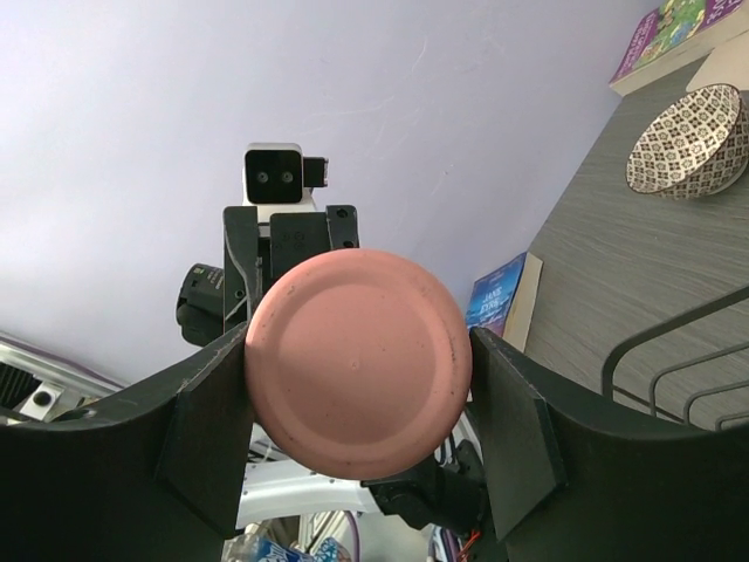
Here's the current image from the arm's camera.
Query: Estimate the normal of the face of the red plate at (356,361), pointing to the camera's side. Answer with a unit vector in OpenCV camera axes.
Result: (0.01, -0.13, -0.99)
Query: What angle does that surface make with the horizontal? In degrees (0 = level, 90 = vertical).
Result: 75°
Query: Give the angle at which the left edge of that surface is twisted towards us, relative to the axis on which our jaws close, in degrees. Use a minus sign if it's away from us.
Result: 1
